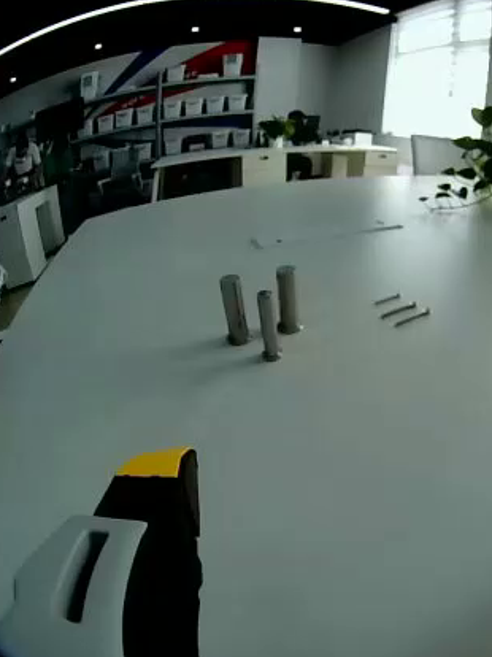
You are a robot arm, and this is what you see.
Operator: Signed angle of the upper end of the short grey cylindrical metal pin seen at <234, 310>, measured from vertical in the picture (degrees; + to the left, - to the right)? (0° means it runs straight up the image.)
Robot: 10
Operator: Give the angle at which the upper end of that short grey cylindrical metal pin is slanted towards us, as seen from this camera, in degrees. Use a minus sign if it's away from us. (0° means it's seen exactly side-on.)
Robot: 28
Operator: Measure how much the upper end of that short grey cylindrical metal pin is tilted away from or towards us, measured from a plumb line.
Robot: 2 degrees away.
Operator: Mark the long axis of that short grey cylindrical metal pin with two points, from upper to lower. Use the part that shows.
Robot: <229, 274> and <241, 345>
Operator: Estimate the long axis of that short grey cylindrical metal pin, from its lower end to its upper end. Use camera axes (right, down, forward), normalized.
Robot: [-0.15, -0.84, -0.52]
